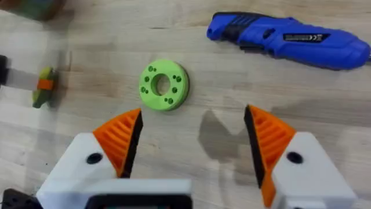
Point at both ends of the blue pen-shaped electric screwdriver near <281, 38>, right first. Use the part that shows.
<369, 60> and <209, 20>

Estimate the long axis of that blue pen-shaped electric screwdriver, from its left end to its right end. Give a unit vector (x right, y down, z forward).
(0.84, 0.37, -0.39)

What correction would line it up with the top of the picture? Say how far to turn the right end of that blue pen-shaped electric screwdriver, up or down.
Turn it 14° up.

